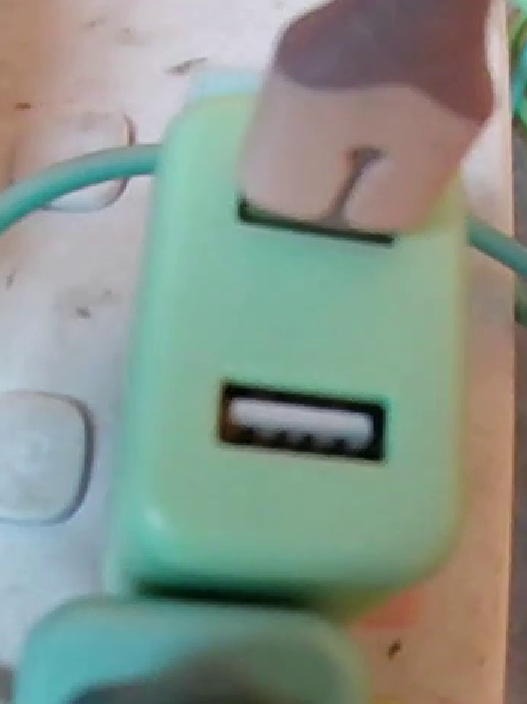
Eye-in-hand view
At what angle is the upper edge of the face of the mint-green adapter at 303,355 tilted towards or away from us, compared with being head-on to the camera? 21° away from us
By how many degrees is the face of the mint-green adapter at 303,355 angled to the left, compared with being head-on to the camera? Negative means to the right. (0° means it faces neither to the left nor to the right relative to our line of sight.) -9
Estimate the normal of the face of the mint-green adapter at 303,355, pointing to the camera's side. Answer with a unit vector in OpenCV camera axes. (0.11, -0.37, -0.92)
